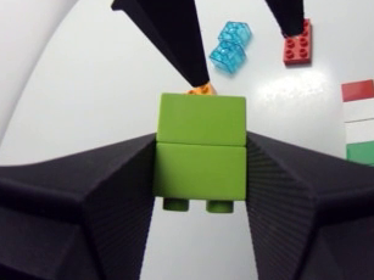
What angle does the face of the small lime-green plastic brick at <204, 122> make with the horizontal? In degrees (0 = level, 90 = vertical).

32°

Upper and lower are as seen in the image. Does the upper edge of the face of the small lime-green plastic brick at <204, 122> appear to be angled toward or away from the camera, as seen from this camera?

away

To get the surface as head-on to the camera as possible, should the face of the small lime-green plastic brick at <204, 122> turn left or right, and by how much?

0°

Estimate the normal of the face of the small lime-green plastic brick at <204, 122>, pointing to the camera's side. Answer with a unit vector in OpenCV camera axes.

(-0.07, -0.11, -0.99)

